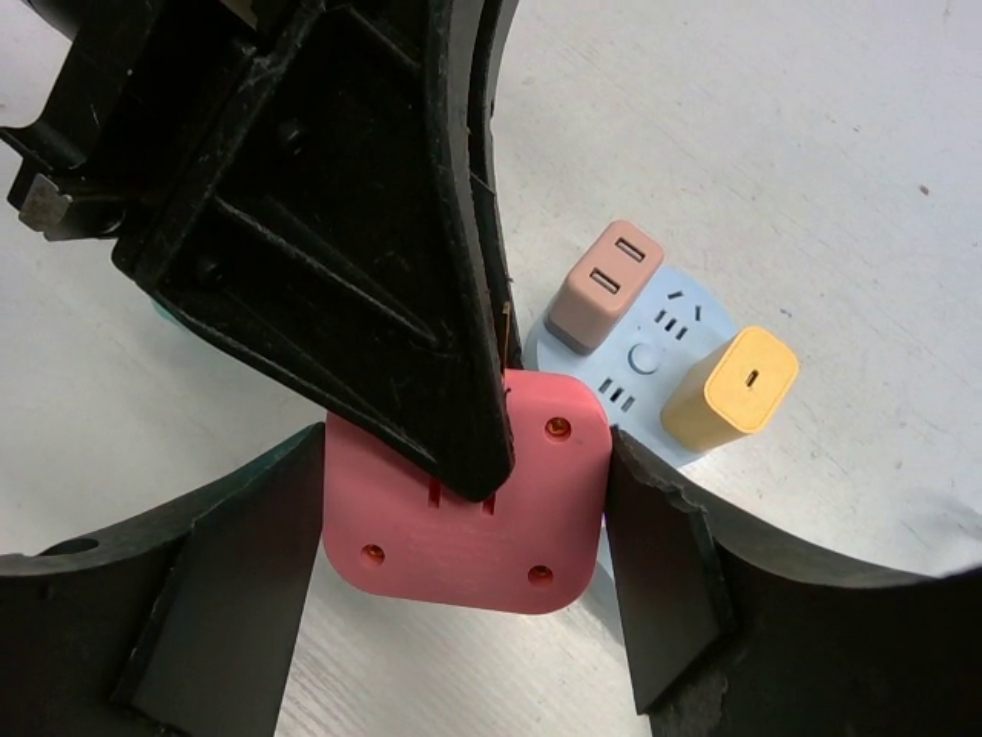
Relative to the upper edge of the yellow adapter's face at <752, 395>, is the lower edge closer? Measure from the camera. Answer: yes
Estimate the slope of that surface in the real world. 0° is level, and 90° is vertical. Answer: 1°
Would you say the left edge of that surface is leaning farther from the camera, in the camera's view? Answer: no
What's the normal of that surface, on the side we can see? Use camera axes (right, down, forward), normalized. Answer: (0.12, -0.31, -0.94)
